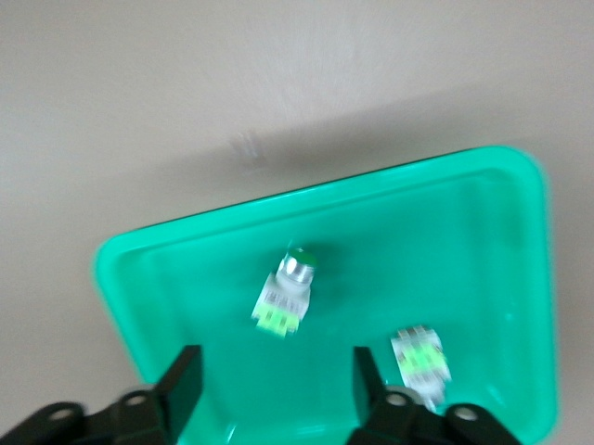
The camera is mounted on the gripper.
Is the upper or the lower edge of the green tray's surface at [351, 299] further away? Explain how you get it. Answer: Normal (right, down, forward): [-0.08, 0.30, -0.95]
Result: The lower edge.
